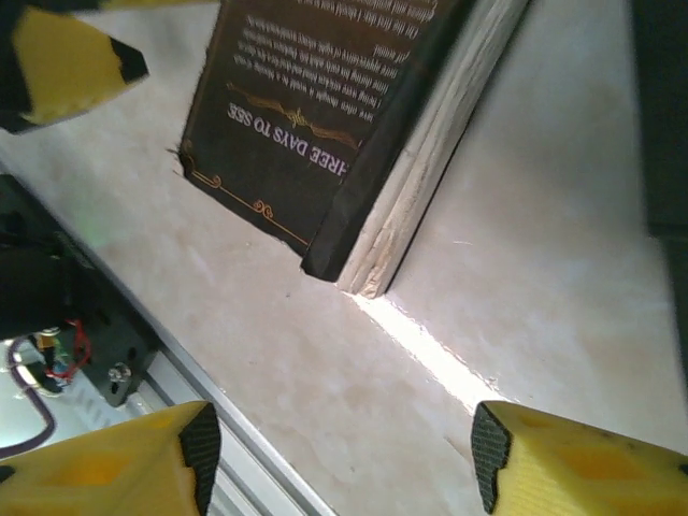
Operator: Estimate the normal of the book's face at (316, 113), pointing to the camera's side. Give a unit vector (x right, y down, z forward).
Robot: [-0.53, 0.07, -0.85]
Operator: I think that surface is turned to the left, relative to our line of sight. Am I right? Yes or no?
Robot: Yes
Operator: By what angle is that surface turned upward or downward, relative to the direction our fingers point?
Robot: 20° up
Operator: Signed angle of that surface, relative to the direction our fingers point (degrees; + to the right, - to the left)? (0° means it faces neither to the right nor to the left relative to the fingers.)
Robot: -34
